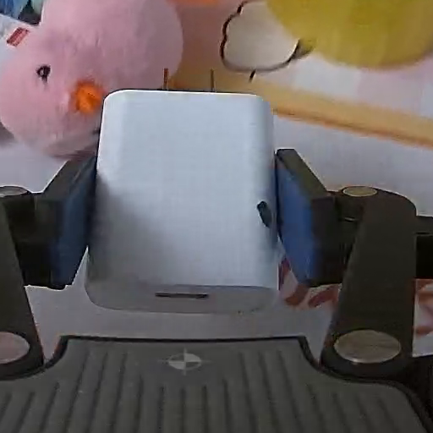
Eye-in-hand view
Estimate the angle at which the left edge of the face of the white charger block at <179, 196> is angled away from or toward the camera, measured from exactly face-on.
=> 3 deg toward the camera.
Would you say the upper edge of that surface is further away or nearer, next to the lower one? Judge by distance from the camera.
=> Further away.
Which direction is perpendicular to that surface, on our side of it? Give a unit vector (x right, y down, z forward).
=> (0.09, -0.36, -0.93)
